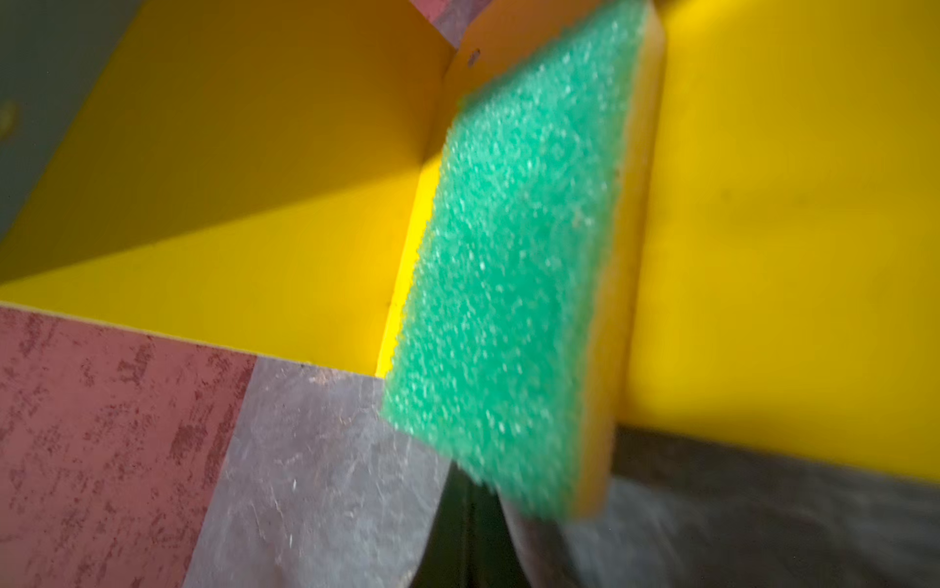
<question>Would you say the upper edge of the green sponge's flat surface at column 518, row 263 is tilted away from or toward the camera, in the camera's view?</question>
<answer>away</answer>
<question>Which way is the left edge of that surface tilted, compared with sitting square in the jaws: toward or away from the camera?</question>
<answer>away</answer>
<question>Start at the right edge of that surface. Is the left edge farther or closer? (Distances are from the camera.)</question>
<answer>farther</answer>
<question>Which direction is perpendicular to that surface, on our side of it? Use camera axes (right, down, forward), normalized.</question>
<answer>(-0.68, -0.29, -0.67)</answer>
